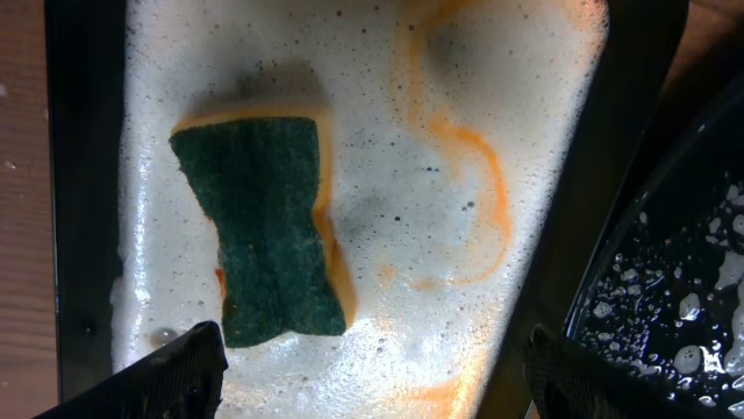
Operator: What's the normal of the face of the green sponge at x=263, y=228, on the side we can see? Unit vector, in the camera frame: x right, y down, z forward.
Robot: (0.11, 0.21, -0.97)
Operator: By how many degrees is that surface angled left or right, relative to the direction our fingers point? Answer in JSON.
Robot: {"direction": "right", "degrees": 7}
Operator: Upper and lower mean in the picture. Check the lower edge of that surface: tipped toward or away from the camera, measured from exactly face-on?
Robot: Away.
